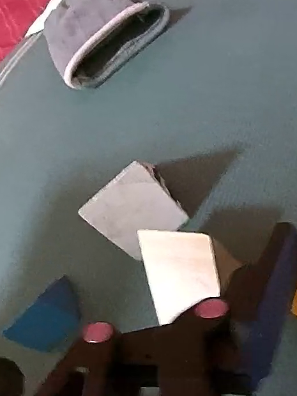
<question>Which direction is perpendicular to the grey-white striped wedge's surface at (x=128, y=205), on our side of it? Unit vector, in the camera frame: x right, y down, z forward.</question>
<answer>x=0.30, y=0.58, z=-0.75</answer>
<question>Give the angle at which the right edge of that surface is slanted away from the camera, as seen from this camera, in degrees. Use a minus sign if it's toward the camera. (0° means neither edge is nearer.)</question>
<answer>19</answer>
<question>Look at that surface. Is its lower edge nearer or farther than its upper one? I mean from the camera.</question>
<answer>Farther</answer>
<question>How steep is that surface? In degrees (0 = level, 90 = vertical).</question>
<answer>87°</answer>
